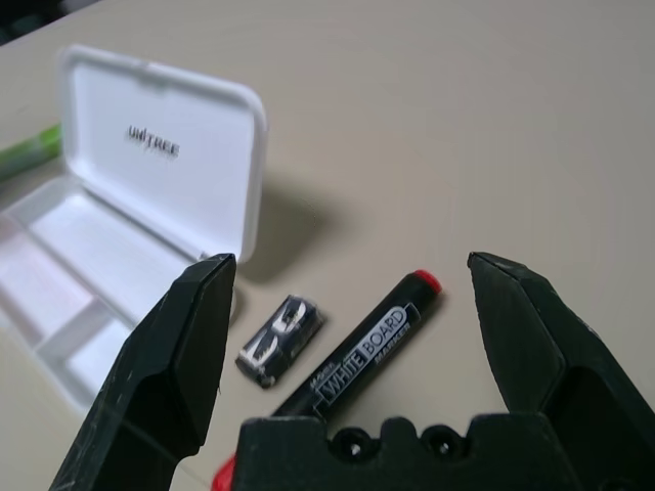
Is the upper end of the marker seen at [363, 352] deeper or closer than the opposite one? deeper
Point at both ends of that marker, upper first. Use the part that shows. [433, 276] and [288, 433]
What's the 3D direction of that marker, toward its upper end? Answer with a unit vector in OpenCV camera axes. (0.69, -0.62, 0.38)
